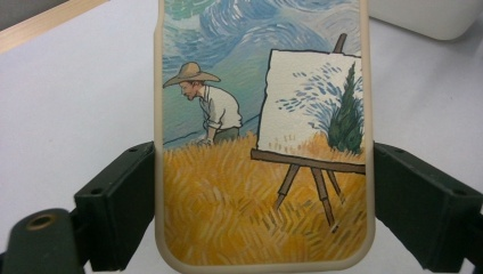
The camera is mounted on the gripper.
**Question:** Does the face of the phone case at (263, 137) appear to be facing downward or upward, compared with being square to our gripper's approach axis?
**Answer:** Upward.

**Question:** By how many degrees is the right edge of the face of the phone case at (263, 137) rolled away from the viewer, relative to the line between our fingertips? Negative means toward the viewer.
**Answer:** 1

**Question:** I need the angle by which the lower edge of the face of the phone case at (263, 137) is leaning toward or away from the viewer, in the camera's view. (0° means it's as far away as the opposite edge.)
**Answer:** Toward the viewer by 2°.

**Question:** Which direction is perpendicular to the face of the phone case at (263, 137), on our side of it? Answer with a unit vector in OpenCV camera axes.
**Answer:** [0.01, -0.04, -1.00]

